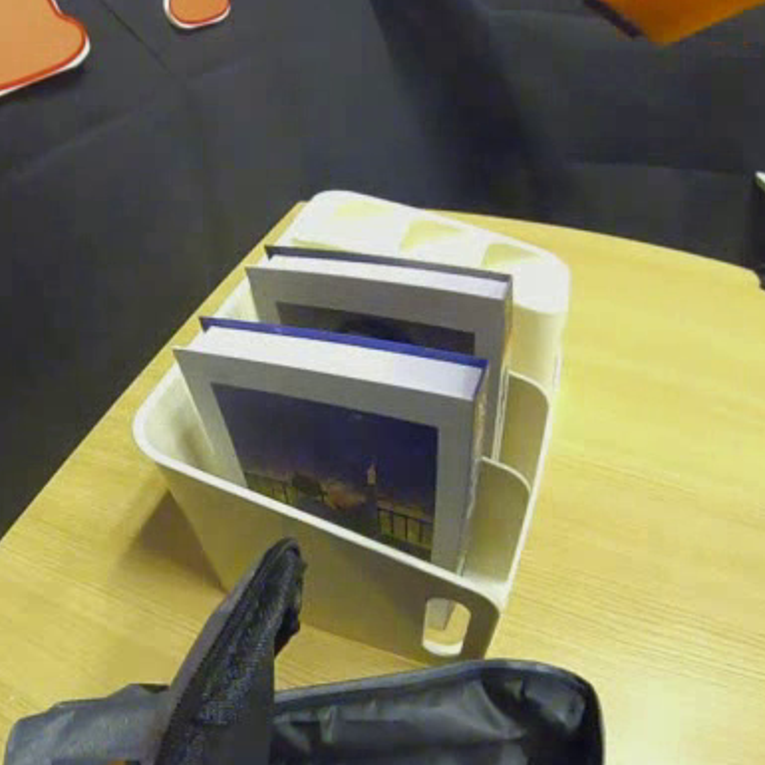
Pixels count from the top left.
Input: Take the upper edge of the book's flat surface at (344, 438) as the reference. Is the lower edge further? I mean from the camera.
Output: Yes.
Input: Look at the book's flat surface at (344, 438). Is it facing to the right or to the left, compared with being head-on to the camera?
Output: Left.
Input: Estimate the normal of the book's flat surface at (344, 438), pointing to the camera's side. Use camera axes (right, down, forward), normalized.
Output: [-0.38, 0.62, -0.69]
